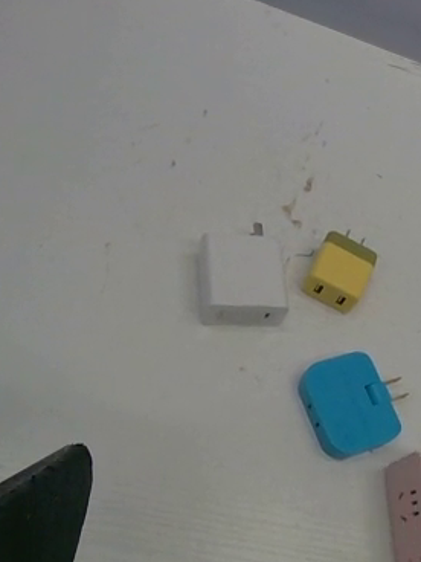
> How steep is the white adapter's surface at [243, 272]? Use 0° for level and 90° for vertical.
1 degree
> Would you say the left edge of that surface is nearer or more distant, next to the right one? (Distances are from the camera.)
nearer
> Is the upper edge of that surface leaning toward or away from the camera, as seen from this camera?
away
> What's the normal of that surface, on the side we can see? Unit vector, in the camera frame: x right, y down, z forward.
(0.17, -0.52, -0.84)
